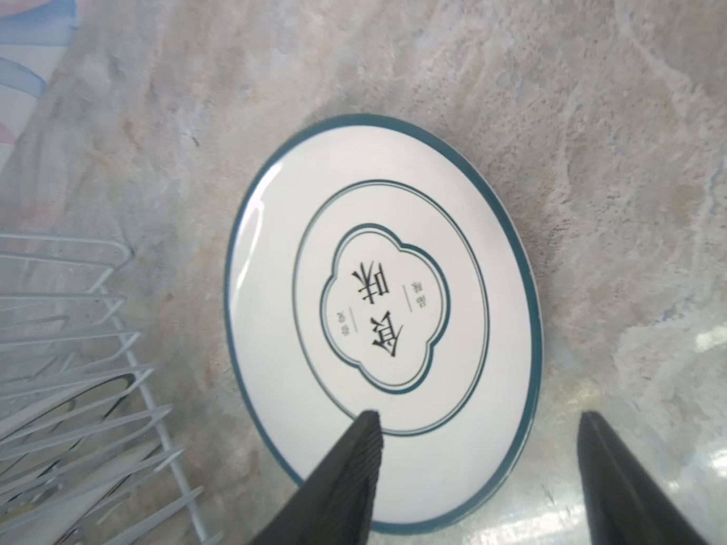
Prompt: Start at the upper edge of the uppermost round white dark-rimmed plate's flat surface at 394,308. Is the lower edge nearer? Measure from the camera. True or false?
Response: false

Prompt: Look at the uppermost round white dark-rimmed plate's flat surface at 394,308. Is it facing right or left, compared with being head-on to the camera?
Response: left

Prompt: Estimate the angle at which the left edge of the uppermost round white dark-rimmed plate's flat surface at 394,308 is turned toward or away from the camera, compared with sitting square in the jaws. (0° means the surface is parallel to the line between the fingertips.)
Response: away from the camera by 23°

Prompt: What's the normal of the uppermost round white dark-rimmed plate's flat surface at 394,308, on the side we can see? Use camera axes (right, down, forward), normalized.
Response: [-0.64, 0.10, -0.76]

